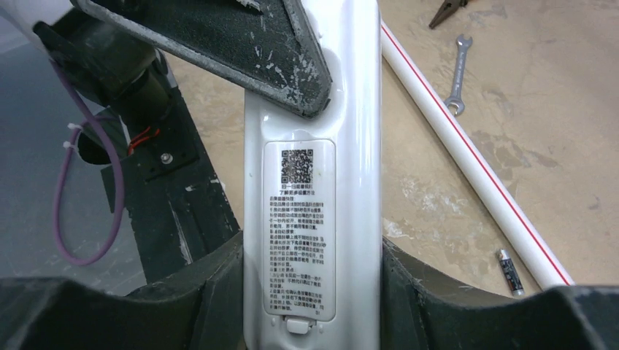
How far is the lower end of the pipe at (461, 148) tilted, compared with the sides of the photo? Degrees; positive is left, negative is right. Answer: -35
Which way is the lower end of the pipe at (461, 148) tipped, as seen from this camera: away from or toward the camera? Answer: toward
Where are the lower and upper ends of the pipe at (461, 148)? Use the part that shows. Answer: (560, 289) and (374, 27)
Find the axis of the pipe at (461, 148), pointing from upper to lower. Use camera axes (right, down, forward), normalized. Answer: [0.36, 0.82, -0.44]
